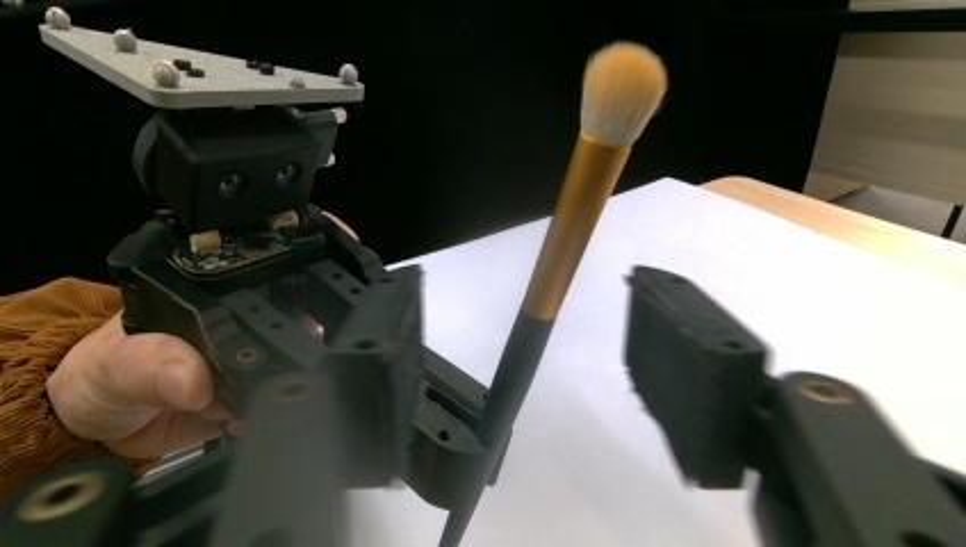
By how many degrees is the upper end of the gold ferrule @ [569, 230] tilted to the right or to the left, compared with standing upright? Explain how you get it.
Ends: upper [604, 139]; lower [536, 317]
Axis, lower to upper (right, down, forward): x=0.23, y=-0.81, z=-0.54
Up: x=-0.15, y=-0.86, z=-0.49
Result: 22 degrees right
